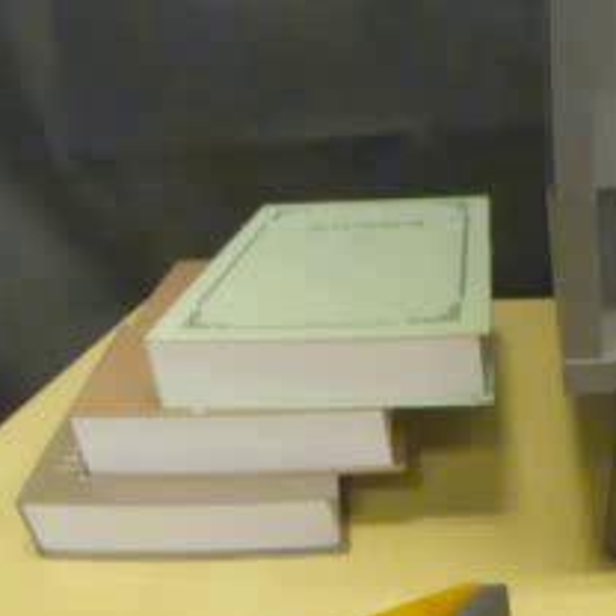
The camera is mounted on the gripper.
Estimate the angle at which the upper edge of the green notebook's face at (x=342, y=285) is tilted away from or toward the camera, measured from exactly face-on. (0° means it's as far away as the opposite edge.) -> 69° away
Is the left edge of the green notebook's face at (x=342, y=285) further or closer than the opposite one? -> further
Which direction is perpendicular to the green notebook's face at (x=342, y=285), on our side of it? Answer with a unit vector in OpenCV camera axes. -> [-0.10, -0.92, -0.37]
